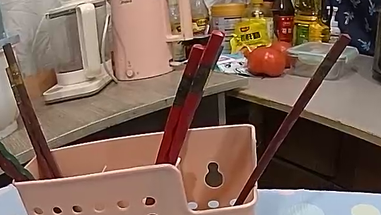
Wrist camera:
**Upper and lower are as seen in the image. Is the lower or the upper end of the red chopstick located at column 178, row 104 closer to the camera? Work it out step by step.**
Ends: upper column 199, row 45; lower column 159, row 164
Axis, lower to upper (right, down, forward): (0.29, -0.89, -0.35)
Result: the upper end

